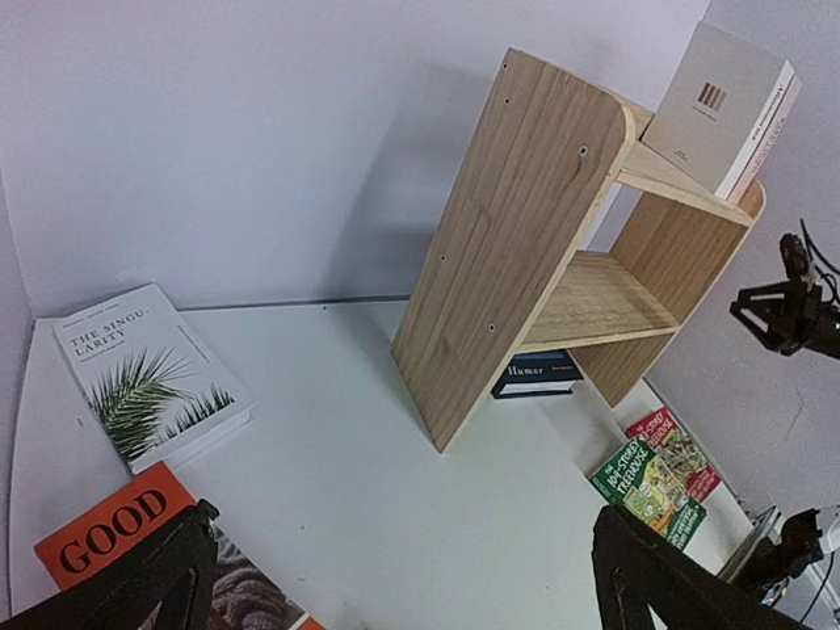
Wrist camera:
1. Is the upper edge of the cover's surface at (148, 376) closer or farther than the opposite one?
Farther.
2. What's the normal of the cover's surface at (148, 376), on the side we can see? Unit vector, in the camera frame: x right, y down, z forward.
x=0.30, y=-0.73, z=-0.61
